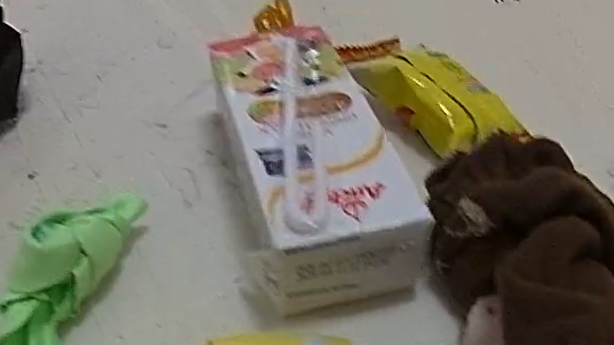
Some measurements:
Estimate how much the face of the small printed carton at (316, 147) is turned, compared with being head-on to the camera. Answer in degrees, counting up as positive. 48
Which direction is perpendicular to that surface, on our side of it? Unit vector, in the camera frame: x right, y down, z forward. [0.00, -0.72, -0.70]
